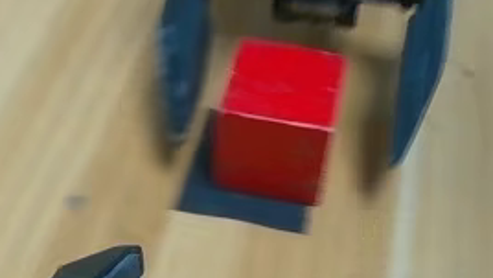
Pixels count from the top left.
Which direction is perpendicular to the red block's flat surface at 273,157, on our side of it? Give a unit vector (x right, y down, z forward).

[-0.21, 0.66, -0.72]

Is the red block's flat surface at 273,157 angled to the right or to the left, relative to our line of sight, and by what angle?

To the left by 15 degrees

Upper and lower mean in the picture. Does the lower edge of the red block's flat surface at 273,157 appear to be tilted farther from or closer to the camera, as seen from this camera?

Farther from the camera

